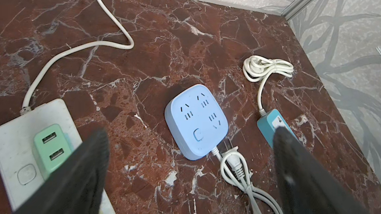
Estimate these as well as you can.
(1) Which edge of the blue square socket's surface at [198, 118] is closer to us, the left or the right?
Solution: left
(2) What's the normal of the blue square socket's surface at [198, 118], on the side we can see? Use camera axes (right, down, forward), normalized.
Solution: (0.48, -0.33, -0.81)
